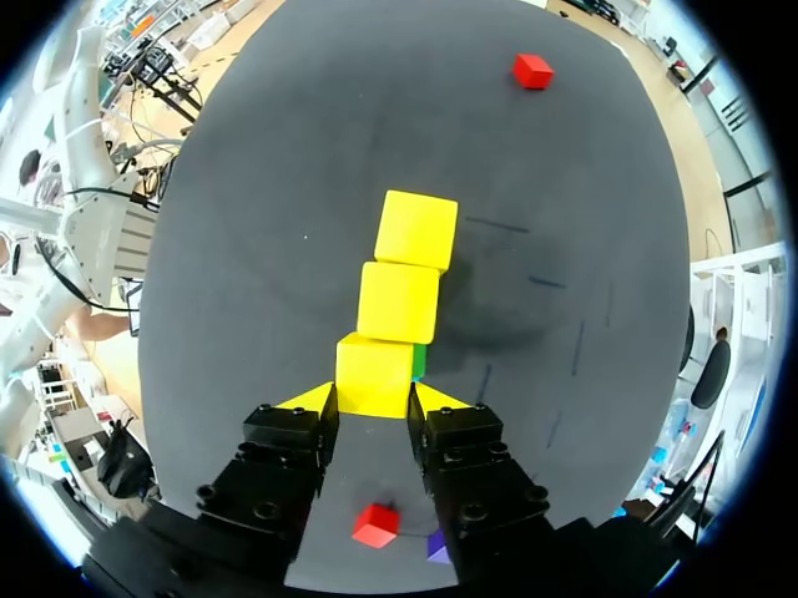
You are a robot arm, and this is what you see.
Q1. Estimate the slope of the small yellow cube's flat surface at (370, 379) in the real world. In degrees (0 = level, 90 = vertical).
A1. 5 degrees.

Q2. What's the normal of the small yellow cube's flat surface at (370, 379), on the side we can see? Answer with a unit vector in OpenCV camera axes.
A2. (0.03, 0.05, -1.00)

